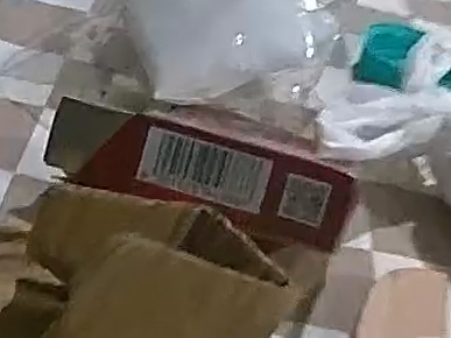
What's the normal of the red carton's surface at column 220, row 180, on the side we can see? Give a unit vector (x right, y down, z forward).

(-0.11, 0.07, -0.99)

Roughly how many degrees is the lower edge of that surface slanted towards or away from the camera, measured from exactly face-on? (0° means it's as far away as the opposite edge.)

5° away

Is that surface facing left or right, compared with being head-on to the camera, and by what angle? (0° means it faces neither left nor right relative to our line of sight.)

7° left

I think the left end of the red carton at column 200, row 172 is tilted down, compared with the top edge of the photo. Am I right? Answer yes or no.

No

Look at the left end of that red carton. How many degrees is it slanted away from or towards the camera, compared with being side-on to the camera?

7° away

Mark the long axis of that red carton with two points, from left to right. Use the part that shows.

column 49, row 132 and column 351, row 211

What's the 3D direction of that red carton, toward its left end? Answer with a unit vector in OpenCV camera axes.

(-0.96, -0.25, 0.09)

